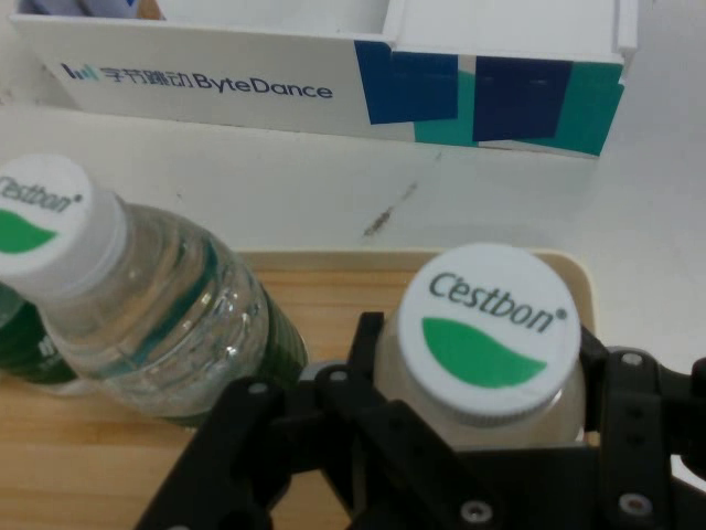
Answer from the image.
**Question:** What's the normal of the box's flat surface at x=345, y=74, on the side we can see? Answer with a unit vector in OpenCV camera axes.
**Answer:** [-0.18, 0.92, -0.36]

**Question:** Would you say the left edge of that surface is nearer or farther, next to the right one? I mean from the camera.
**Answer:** Farther

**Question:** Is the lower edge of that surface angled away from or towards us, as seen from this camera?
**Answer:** Away

